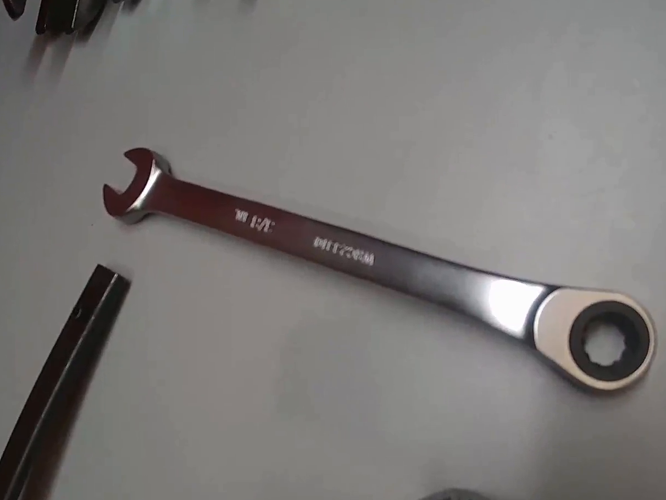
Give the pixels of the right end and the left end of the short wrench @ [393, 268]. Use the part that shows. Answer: [653, 356] and [107, 175]
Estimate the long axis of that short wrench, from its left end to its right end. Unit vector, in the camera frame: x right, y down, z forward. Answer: [0.83, 0.27, -0.50]
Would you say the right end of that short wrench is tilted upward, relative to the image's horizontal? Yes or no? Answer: no
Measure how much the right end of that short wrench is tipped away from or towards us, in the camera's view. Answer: 30 deg towards us
